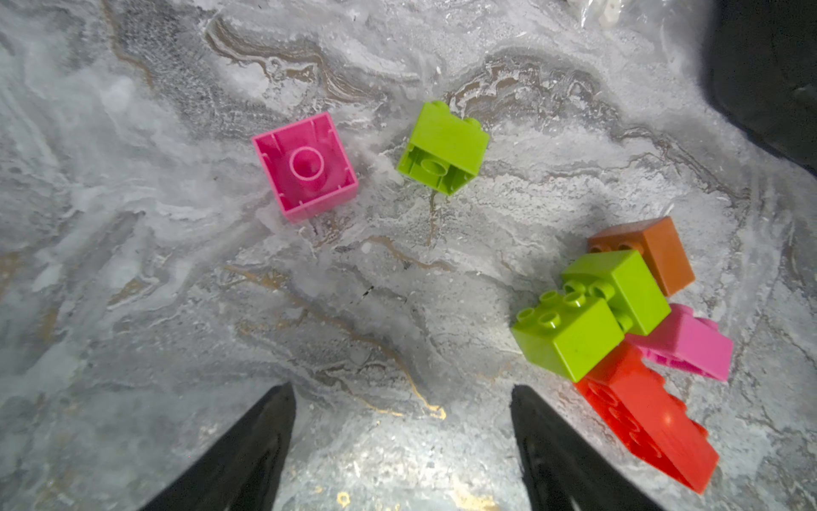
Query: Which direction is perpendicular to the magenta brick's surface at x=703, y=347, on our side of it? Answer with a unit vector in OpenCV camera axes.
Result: [0.20, -0.07, -0.98]
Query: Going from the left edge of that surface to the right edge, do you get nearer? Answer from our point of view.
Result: No.
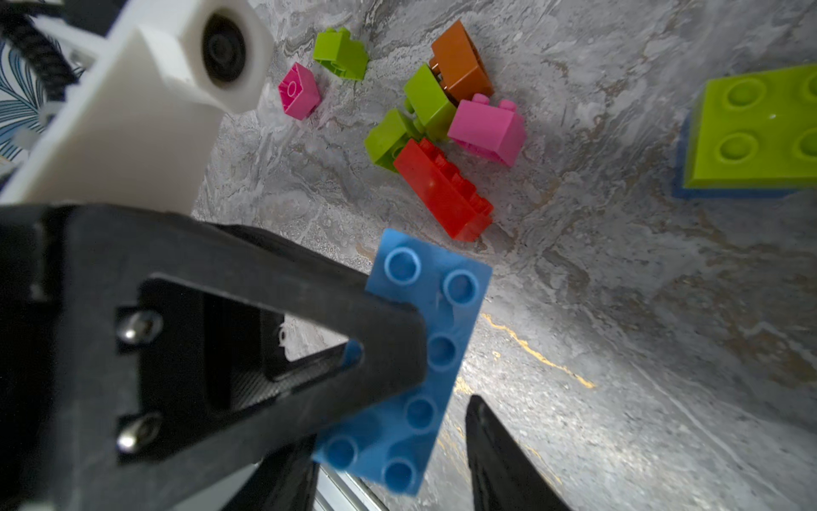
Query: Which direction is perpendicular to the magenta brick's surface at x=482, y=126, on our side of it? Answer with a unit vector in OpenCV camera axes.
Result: [-0.55, 0.01, -0.84]
